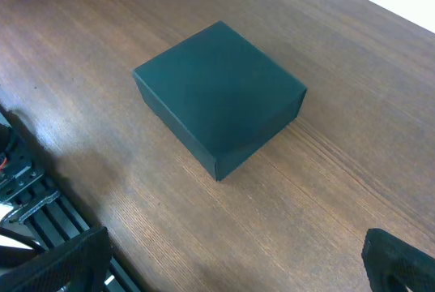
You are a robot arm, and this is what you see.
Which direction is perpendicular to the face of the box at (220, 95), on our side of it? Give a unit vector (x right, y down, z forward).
[-0.04, -0.45, -0.89]
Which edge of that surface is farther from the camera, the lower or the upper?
Upper
